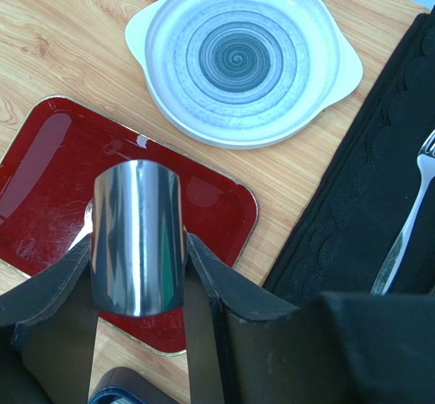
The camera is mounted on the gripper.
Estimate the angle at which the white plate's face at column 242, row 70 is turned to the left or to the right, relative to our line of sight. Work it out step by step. Normal (right, down, forward): x=0.14, y=-0.15, z=-0.98
Result: right by 12 deg
